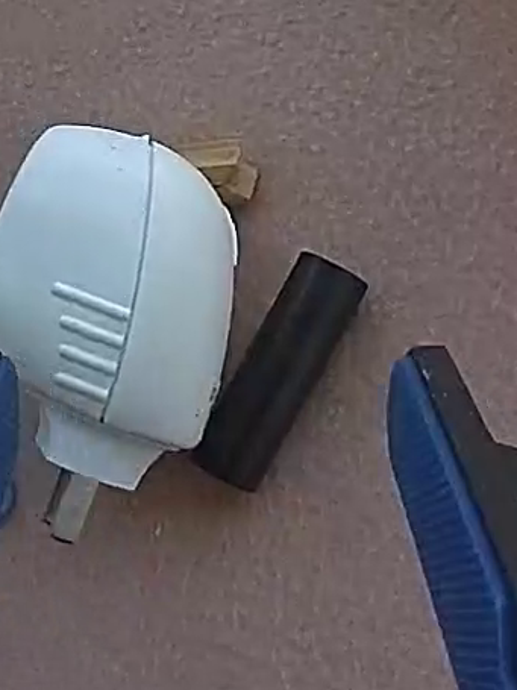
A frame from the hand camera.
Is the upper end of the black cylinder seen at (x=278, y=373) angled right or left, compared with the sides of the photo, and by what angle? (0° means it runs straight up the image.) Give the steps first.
Ends: upper (x=334, y=264); lower (x=221, y=480)
Result: 28° right.

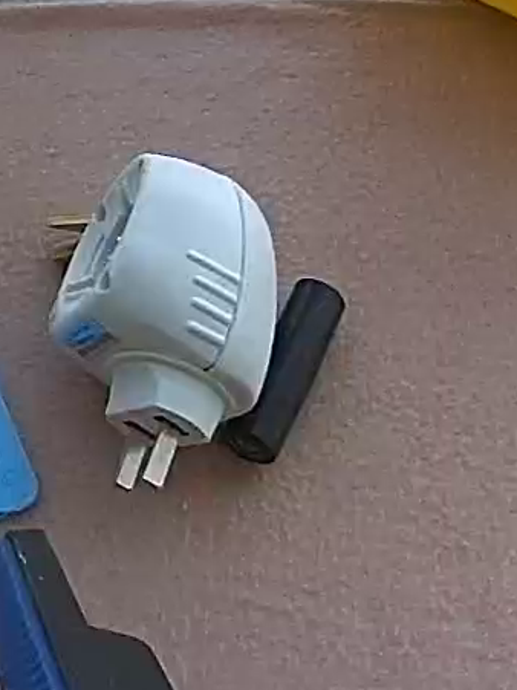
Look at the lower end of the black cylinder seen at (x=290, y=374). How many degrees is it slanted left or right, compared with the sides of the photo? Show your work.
Ends: lower (x=254, y=465); upper (x=323, y=281)
Result: 21° left.

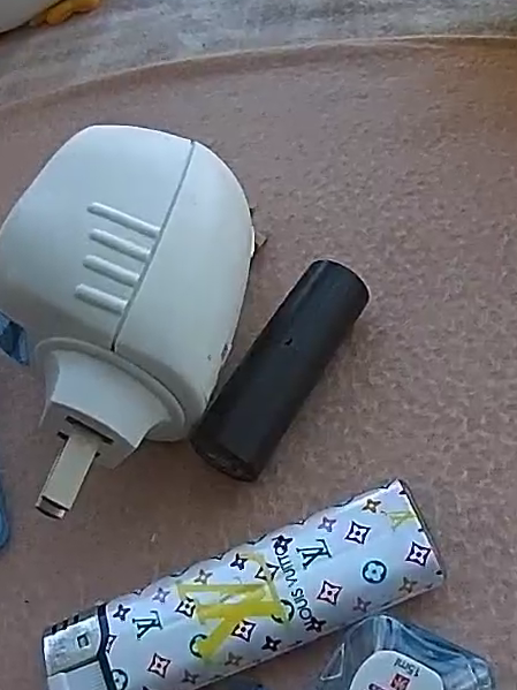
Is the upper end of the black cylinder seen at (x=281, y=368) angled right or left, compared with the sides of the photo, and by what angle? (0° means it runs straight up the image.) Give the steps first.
Ends: upper (x=348, y=268); lower (x=217, y=470)
Result: 33° right.

